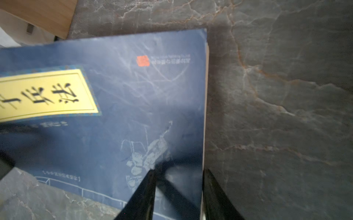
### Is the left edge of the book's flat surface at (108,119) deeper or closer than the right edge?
Deeper

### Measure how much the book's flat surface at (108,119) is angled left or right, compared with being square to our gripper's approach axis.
11 deg left

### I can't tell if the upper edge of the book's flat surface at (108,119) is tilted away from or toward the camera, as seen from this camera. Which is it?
Toward

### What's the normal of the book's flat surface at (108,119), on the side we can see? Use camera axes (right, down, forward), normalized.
(-0.20, 0.27, -0.94)

